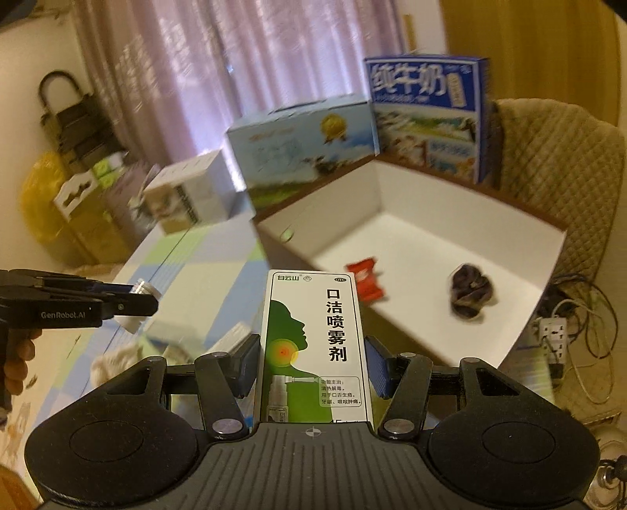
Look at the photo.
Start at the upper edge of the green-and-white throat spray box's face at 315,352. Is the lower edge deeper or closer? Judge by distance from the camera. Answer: closer
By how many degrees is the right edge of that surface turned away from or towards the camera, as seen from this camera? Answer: away from the camera by 1°
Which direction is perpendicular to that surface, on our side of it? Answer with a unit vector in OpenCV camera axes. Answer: [0.01, -0.74, -0.68]
